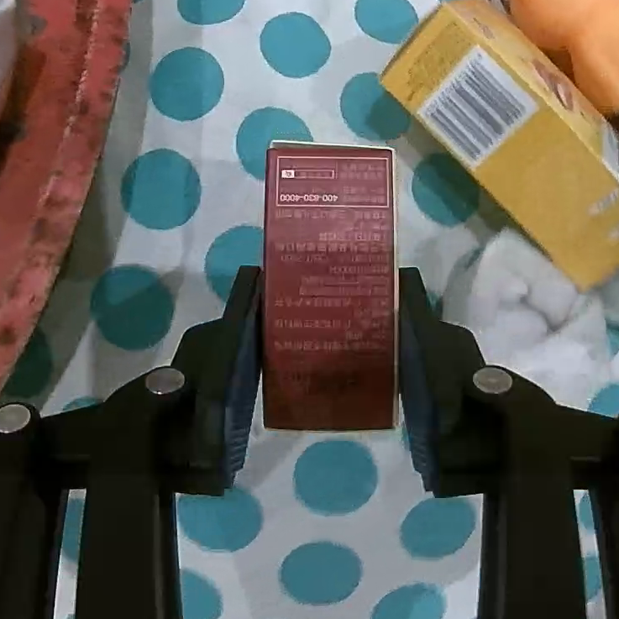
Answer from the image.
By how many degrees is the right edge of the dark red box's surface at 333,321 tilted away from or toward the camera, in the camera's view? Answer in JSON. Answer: {"direction": "away", "degrees": 7}
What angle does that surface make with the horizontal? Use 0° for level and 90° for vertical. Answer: 4 degrees
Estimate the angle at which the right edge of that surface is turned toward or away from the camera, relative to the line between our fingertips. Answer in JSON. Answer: {"direction": "away", "degrees": 6}
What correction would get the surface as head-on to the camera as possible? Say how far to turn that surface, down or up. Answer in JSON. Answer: {"turn": "none", "degrees": 0}
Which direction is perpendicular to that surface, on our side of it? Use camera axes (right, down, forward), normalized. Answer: (0.08, -0.02, -1.00)
